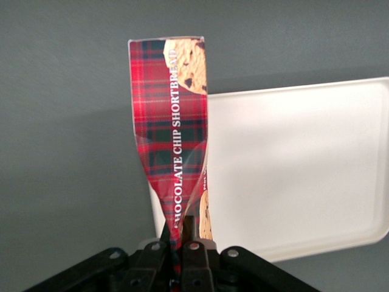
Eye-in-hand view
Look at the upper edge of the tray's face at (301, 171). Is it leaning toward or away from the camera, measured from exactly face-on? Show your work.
Normal (right, down, forward): [0.12, 0.18, -0.98]
Result: toward the camera

